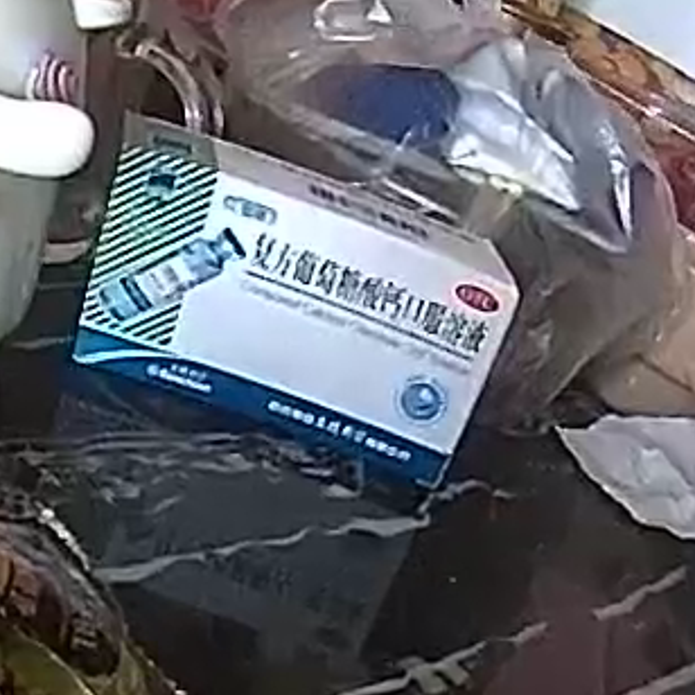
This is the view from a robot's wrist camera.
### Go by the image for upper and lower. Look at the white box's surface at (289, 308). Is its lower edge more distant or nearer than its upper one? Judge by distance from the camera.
More distant

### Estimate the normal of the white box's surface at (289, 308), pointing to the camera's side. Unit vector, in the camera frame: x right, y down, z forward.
x=0.11, y=0.39, z=-0.92

